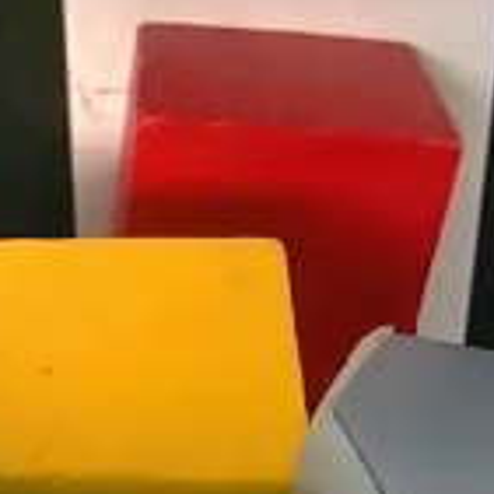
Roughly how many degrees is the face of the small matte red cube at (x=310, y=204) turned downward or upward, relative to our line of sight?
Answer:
down by 24°
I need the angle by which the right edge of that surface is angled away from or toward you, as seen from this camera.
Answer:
away by 5°
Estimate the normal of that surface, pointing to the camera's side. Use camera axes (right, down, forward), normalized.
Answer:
(0.04, 0.42, -0.91)
